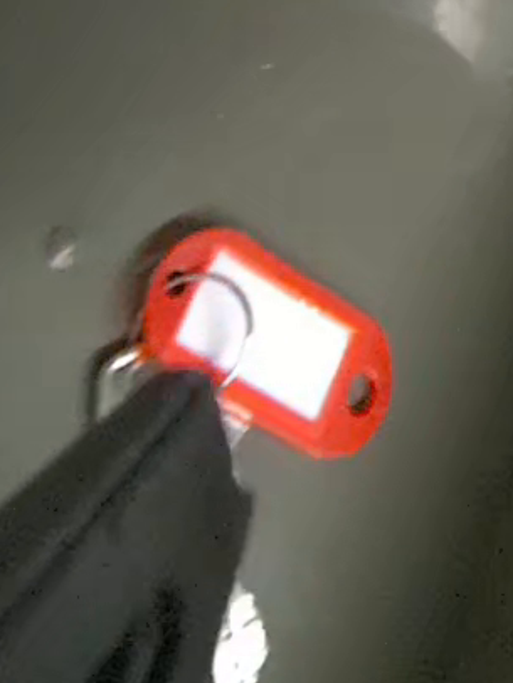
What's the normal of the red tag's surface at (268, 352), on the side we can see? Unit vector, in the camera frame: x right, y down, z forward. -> (0.48, 0.02, -0.88)
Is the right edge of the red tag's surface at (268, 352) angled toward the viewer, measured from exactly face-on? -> no
